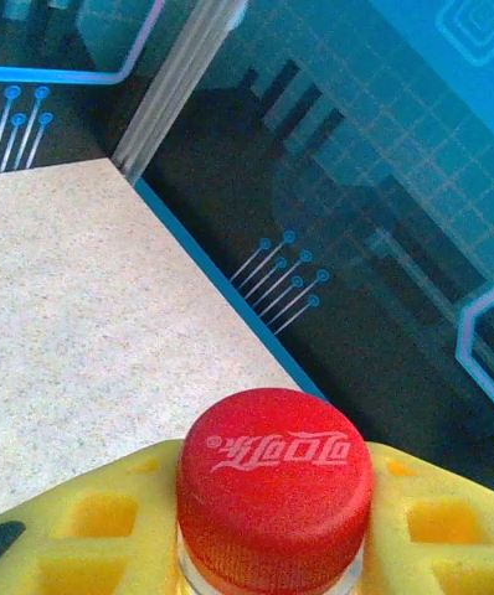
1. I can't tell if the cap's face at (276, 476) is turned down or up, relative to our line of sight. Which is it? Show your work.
Normal (right, down, forward): (0.02, -0.84, -0.55)
Result: up
